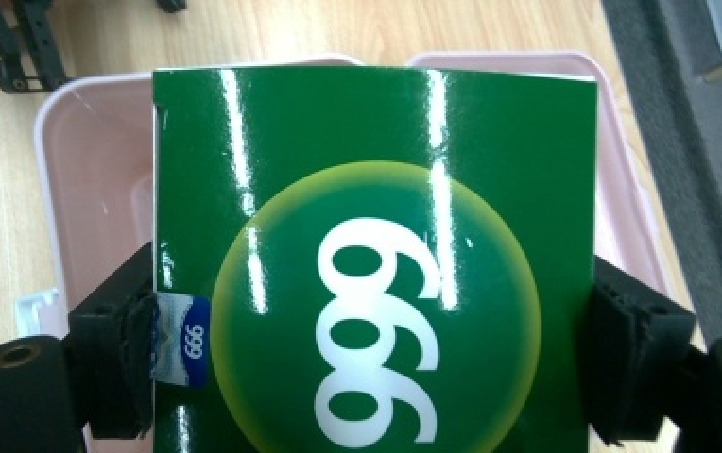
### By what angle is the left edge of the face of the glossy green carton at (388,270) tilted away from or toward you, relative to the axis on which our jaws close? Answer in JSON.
{"direction": "toward", "degrees": 1}

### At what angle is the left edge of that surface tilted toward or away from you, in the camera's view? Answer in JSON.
{"direction": "toward", "degrees": 10}

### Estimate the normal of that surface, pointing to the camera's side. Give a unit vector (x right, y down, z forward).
[0.12, 0.04, -0.99]

